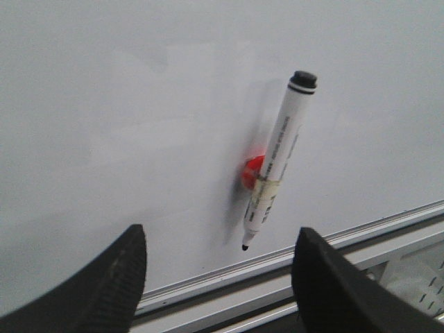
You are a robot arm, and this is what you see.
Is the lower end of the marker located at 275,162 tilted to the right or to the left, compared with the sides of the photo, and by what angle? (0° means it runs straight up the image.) 19 degrees left
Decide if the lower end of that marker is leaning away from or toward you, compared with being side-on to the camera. away
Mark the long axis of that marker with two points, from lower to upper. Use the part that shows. 244,250 and 306,72
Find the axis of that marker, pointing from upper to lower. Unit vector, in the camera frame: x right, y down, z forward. x=-0.22, y=0.83, z=0.51
